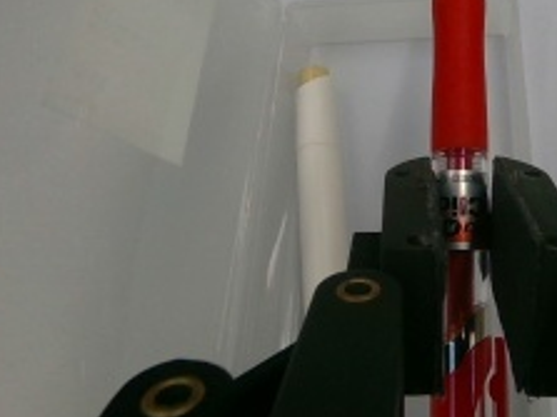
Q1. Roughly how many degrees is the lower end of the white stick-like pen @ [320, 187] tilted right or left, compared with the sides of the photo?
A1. 3 degrees right

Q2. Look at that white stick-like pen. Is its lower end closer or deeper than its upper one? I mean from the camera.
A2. closer

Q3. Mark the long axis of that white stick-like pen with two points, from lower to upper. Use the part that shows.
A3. [326, 309] and [315, 66]

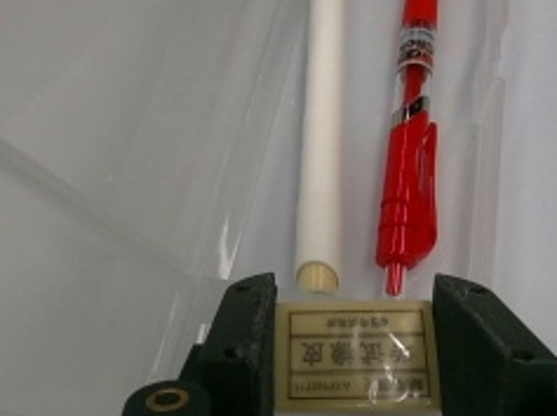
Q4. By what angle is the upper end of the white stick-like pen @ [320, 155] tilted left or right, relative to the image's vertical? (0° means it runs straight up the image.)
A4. 2 degrees right

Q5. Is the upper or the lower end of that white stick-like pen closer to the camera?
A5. the lower end

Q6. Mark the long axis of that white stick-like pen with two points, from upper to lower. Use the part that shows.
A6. [326, 0] and [315, 292]

